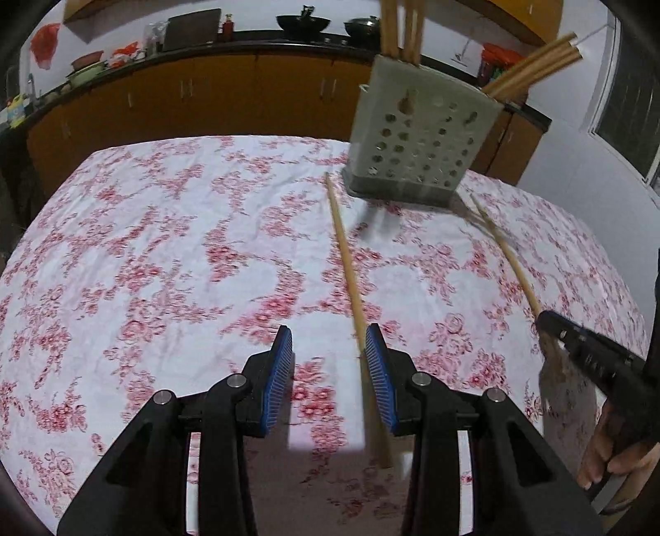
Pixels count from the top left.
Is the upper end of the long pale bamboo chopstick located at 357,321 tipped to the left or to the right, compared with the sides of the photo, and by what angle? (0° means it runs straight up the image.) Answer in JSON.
{"direction": "left", "degrees": 10}
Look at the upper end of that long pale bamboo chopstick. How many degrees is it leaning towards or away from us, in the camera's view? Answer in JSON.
{"direction": "away", "degrees": 37}
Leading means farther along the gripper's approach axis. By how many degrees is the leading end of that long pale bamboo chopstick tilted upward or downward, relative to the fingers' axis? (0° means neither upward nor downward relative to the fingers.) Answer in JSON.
{"direction": "up", "degrees": 37}
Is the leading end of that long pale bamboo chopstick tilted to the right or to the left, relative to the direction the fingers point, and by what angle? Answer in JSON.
{"direction": "left", "degrees": 7}
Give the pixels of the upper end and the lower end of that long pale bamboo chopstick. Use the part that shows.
328,172 and 381,469
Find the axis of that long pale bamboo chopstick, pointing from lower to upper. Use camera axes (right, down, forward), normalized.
[-0.11, -0.79, 0.61]
